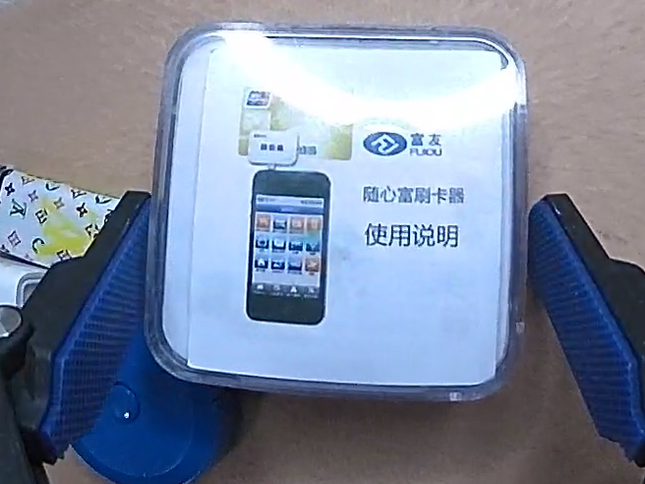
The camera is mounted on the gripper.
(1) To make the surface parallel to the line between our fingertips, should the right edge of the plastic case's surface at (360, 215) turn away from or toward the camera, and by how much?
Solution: turn it away from the camera by 5°
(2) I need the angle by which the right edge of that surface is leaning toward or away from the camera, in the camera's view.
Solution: toward by 3°
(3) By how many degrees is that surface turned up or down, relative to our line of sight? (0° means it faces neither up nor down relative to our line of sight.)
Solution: 0°
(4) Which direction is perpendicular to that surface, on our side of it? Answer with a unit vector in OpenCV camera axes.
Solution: [-0.12, 0.04, -0.99]
